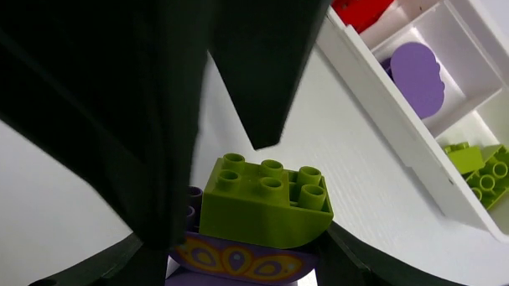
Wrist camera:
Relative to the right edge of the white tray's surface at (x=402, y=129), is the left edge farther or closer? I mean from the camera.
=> Farther.
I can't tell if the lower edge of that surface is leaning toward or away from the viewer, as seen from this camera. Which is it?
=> Away from the viewer.
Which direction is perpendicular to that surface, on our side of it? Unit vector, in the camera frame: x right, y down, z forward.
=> (-0.80, 0.60, -0.03)
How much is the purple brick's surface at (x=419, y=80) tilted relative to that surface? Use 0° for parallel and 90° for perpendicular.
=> 83 deg.
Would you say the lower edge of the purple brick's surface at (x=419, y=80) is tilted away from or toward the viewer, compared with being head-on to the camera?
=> Toward the viewer.
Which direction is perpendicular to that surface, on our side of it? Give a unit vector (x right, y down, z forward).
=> (0.06, -0.16, -0.98)
